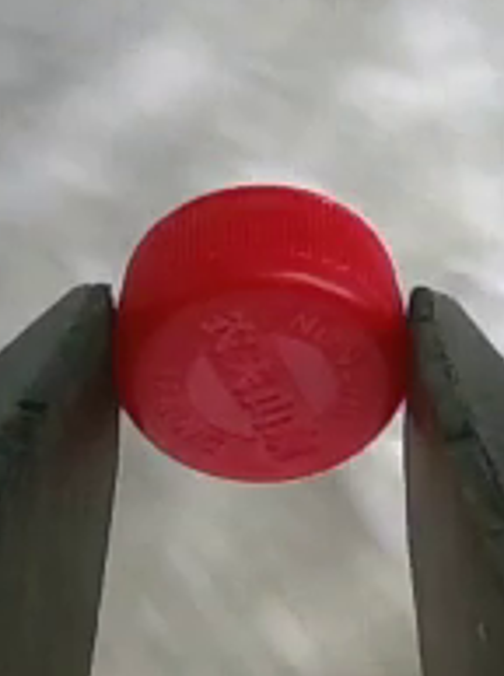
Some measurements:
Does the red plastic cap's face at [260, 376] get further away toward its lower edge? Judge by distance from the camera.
Yes.
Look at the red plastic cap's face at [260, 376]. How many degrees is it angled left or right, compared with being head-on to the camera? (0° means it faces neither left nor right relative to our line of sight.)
5 deg right.
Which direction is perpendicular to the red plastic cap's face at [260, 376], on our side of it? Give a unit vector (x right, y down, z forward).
x=0.06, y=0.66, z=-0.75
